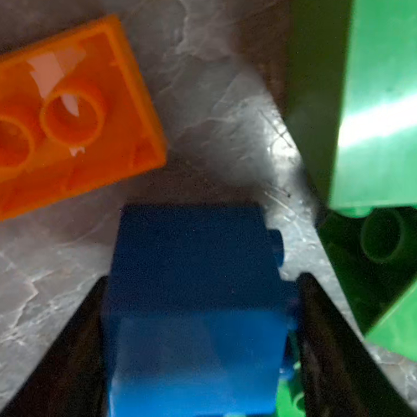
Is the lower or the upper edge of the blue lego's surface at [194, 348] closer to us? Upper
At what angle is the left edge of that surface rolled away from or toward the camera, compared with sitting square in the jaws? Toward by 4 degrees
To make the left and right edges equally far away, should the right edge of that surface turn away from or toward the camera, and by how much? Turn it toward the camera by 6 degrees
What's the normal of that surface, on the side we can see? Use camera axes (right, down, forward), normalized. x=0.09, y=0.54, z=-0.84
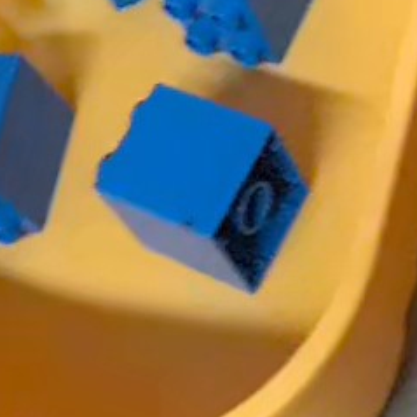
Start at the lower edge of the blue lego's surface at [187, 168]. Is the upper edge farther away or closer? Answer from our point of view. Farther away
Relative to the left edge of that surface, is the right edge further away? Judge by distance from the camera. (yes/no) No
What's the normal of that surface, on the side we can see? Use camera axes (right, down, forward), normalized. x=-0.39, y=-0.46, z=-0.80
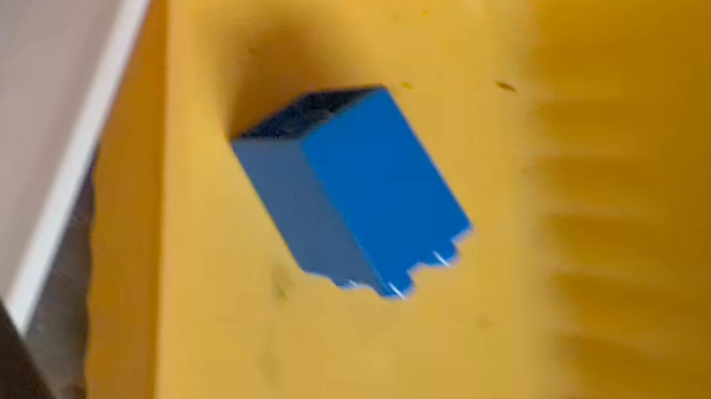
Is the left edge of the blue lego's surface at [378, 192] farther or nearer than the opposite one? Nearer
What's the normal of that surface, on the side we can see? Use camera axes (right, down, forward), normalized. x=0.59, y=0.00, z=-0.81
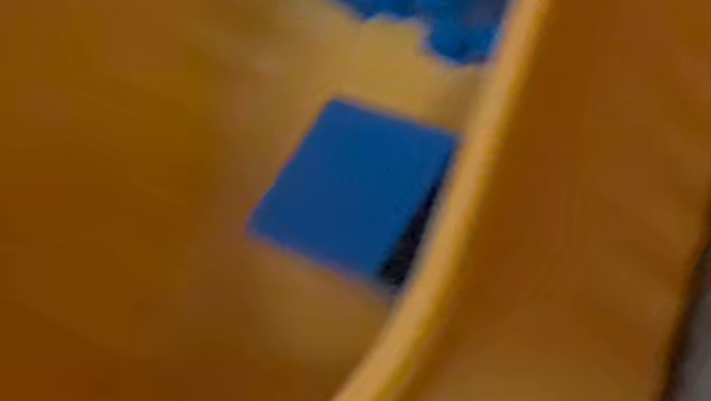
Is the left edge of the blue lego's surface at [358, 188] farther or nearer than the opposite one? Farther
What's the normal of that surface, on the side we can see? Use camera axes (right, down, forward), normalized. x=-0.69, y=-0.46, z=-0.55
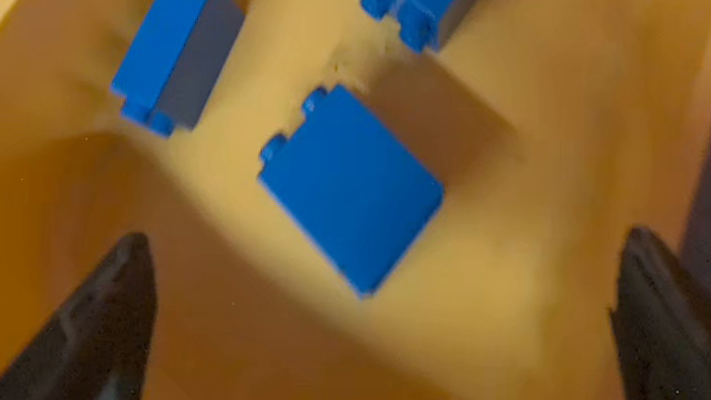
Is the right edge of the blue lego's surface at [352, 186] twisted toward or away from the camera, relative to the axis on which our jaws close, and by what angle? Toward by 6 degrees
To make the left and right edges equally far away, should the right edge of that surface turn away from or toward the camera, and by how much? Turn it away from the camera by 7 degrees
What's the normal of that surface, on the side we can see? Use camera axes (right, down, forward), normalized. x=-0.12, y=-0.10, z=-0.99
